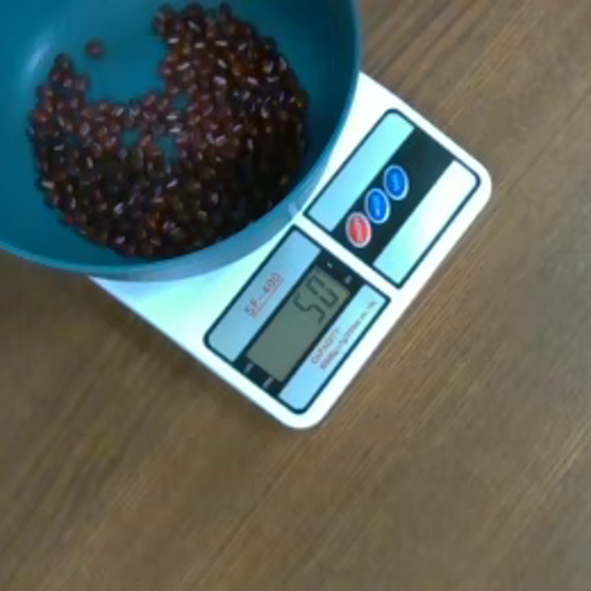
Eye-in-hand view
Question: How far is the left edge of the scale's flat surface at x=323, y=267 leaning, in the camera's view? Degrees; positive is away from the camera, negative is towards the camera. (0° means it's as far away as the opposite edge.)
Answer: -2

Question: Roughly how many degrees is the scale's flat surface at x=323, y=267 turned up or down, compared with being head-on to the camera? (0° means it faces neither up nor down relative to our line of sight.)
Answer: Up by 15°.

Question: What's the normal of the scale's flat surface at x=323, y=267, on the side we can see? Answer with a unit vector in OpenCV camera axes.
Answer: x=0.00, y=-0.23, z=-0.97

